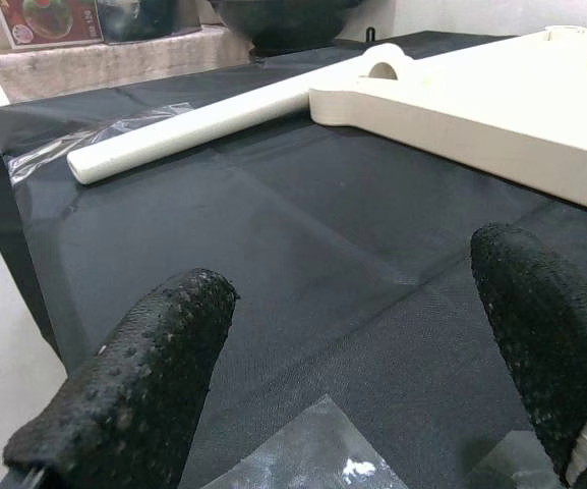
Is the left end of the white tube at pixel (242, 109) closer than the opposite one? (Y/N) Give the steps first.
Ends: left (74, 174); right (401, 49)
Axis, right to left (right, down, forward): x=-0.81, y=0.47, z=-0.36
Result: Y
